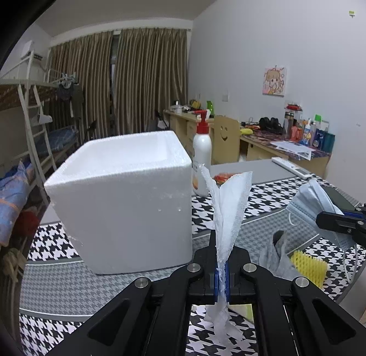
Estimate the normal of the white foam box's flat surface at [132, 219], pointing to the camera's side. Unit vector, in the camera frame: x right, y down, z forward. x=0.18, y=0.44, z=-0.88
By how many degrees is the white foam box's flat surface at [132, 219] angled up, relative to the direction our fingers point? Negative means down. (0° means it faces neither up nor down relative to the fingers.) -17
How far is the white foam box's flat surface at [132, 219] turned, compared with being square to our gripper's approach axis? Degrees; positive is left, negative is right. -22
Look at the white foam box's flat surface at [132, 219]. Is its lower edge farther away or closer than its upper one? Farther away.
